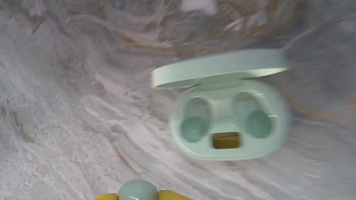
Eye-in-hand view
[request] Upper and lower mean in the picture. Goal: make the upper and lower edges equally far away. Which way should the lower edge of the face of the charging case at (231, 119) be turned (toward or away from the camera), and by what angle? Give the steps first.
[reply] Normal (right, down, forward): (-0.29, -0.06, -0.95)
Result: 0°
